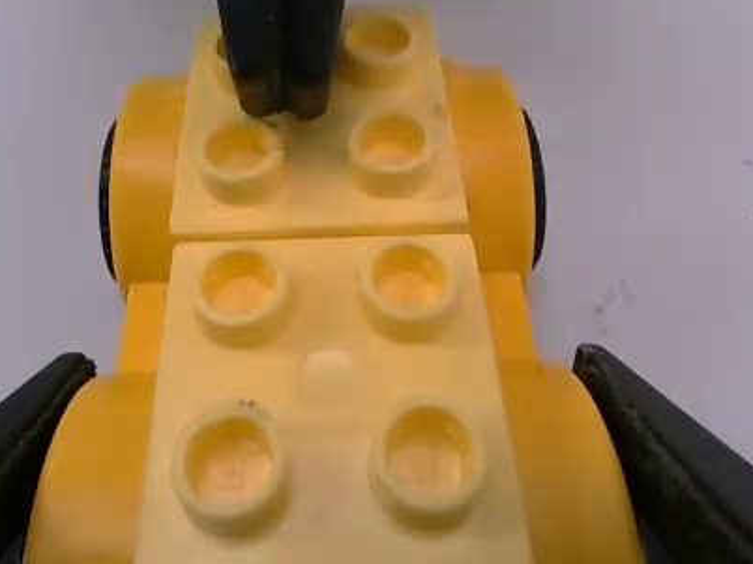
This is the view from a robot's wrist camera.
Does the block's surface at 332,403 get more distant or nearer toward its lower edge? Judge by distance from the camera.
nearer
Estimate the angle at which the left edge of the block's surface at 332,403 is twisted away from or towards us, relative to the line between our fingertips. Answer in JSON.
{"direction": "none", "degrees": 0}
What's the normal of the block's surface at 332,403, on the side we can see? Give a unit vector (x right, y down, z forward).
[0.03, -0.51, -0.86]
